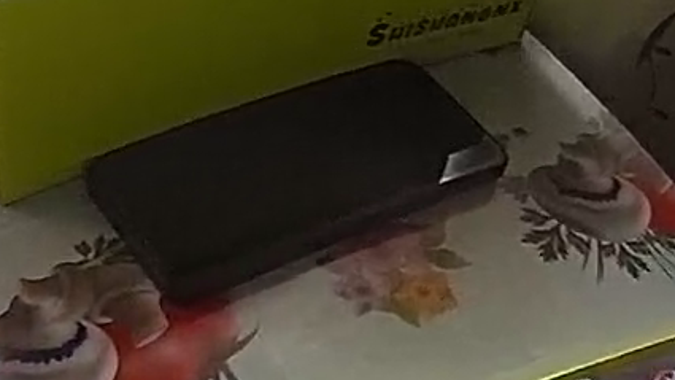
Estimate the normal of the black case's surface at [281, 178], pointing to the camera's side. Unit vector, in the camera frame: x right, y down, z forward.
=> [0.20, -0.67, -0.72]
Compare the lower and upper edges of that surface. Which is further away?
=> Upper.
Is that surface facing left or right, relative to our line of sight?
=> Right.
